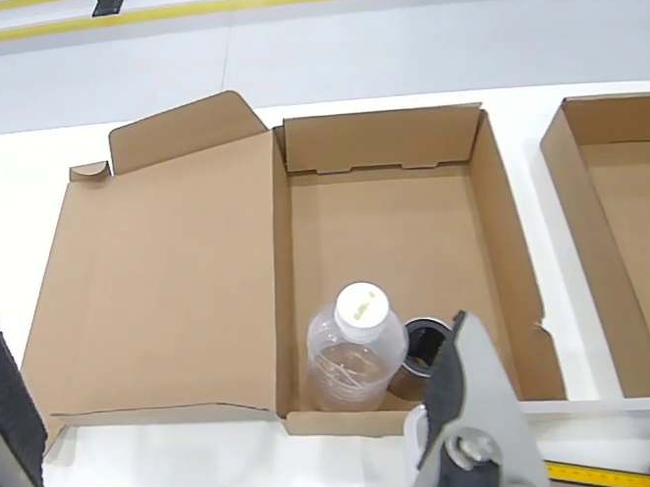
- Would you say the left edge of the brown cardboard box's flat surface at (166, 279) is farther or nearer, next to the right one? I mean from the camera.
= Farther.
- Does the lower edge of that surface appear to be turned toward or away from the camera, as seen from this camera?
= Toward.
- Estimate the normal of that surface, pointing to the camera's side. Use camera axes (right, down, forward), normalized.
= x=-0.22, y=-0.52, z=-0.83
